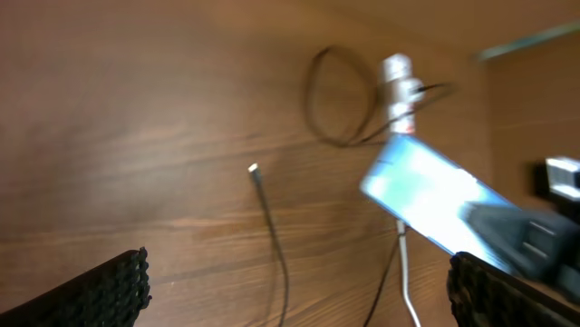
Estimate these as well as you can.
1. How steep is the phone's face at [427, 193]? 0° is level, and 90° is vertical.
30°
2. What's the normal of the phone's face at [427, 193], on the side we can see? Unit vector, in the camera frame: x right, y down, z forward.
x=0.03, y=-0.10, z=-0.99
